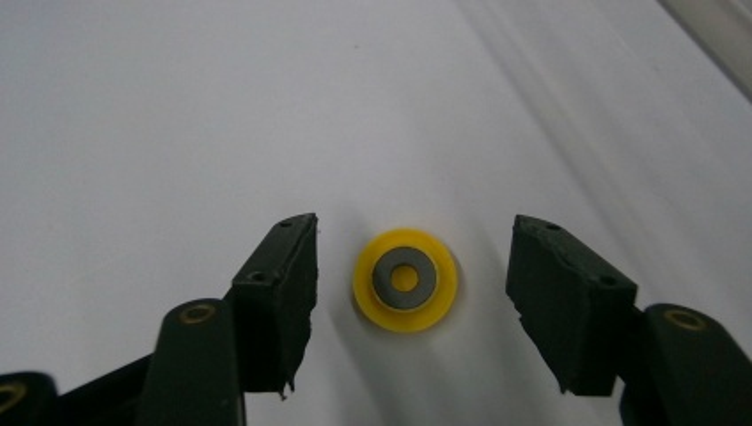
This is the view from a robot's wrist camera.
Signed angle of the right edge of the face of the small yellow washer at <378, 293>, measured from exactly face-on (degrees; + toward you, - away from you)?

5

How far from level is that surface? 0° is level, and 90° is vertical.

2°.

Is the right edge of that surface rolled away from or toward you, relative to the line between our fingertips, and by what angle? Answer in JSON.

{"direction": "toward", "degrees": 5}

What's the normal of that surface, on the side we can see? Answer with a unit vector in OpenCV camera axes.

(-0.09, -0.32, -0.94)

